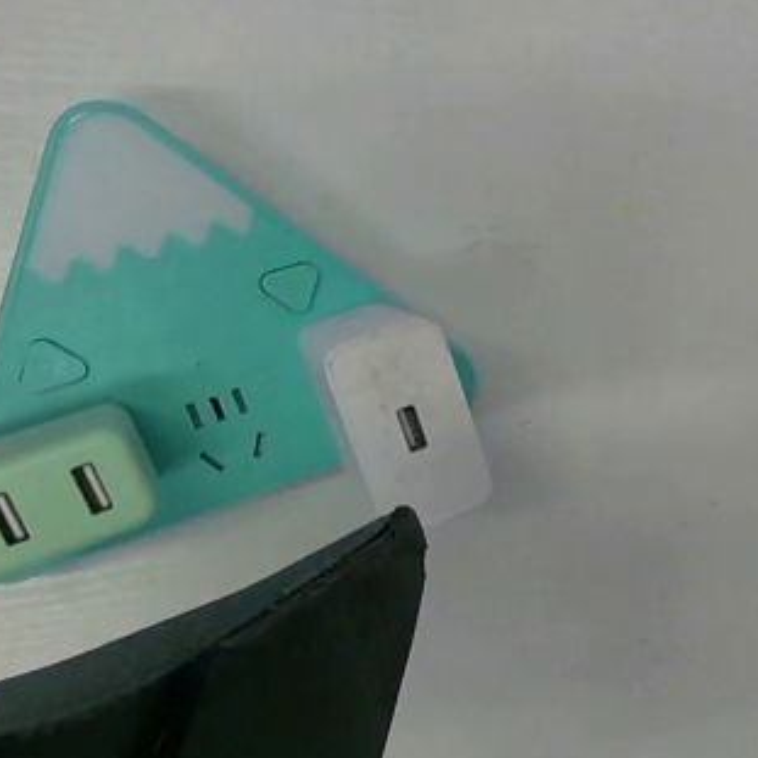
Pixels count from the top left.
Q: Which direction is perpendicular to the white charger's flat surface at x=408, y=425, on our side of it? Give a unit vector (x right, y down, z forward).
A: (0.18, 0.04, -0.98)
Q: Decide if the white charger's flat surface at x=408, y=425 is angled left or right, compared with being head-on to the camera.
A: right
